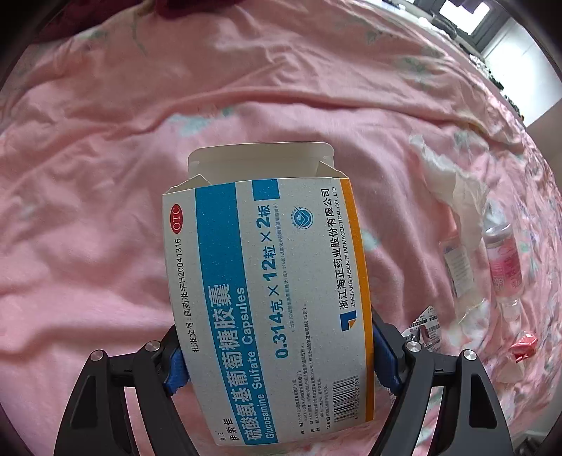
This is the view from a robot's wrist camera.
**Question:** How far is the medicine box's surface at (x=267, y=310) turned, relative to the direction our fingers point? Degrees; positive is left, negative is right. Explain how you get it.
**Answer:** Normal (right, down, forward): (0.10, -0.21, -0.97)
Fingers: (-0.01, -0.19, 0.98)
Result: -6

